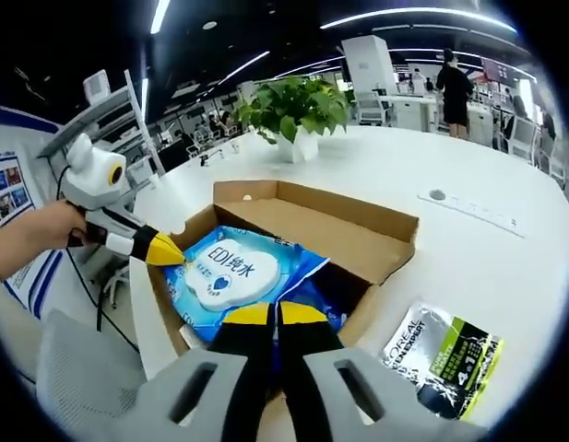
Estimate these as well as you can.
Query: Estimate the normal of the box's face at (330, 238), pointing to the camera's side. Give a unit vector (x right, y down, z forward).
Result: x=0.11, y=-0.95, z=-0.29
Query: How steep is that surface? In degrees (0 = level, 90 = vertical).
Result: 28 deg.
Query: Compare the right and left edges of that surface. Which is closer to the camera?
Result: The left edge.
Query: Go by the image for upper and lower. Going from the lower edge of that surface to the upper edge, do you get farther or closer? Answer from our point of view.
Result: Farther.
